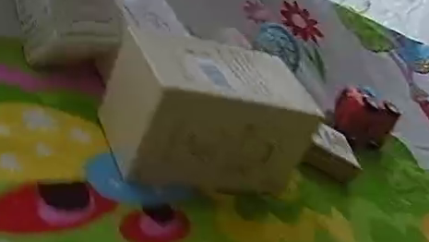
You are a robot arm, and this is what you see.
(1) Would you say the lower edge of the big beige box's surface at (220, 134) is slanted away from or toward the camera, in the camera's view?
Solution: Away
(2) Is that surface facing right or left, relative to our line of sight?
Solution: Right
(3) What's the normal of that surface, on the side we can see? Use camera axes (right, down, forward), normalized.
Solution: x=0.41, y=0.60, z=-0.69
